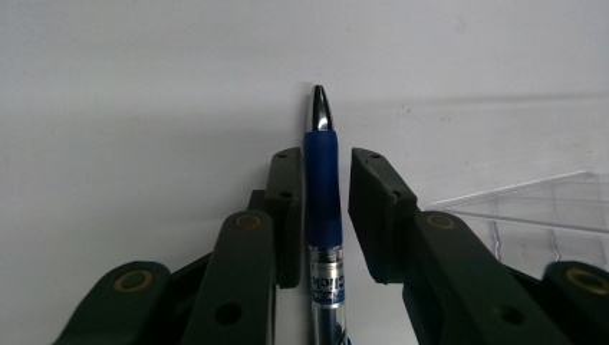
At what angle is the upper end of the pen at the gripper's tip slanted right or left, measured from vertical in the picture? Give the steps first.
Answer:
Ends: upper (318, 85); lower (330, 344)
Result: 2 degrees left.
